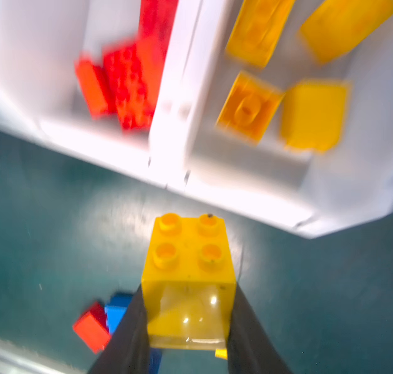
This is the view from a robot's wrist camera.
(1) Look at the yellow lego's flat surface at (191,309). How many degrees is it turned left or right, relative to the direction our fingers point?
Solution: left by 2°
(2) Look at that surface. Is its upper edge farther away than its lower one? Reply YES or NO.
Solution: NO
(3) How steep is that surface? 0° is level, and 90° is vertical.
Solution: 9°
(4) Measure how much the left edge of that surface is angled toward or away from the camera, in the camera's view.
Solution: toward by 1°
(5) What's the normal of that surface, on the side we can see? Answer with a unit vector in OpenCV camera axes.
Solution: [0.05, 0.34, -0.94]
